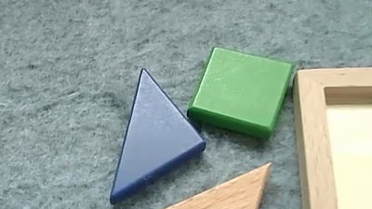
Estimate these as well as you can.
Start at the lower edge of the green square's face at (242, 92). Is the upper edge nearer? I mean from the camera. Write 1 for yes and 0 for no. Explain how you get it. Normal (right, down, forward): (0.04, -0.52, -0.85)
Result: 0
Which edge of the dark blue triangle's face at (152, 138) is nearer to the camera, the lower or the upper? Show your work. Normal (right, down, forward): (0.05, -0.52, -0.85)
Result: lower
